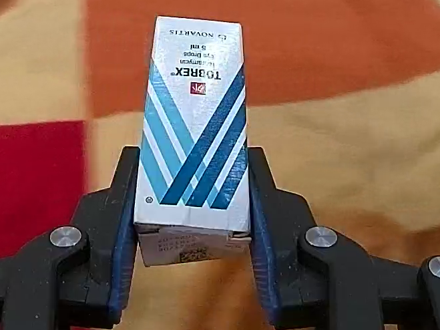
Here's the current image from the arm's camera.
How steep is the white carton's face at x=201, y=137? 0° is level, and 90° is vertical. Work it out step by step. Normal (right, down, forward): [0.15, -0.44, -0.89]
Up: [0.01, -0.49, -0.87]
Result: 9°
